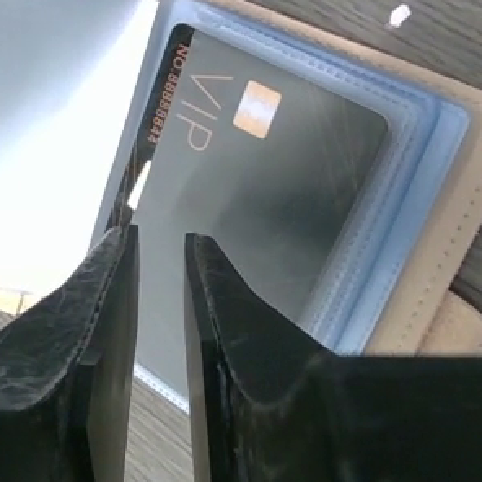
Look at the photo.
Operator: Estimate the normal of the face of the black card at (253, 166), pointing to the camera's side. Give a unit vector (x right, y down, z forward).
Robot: x=-0.31, y=0.29, z=-0.91
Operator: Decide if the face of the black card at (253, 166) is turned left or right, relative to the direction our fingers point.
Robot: left
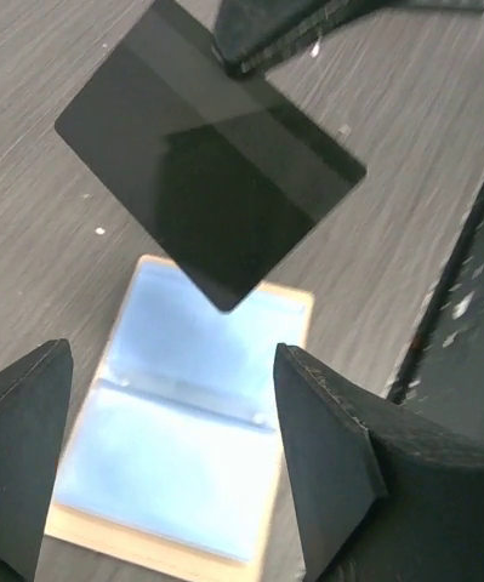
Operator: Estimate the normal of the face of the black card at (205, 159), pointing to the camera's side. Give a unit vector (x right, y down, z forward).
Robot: x=-0.28, y=-0.07, z=-0.96
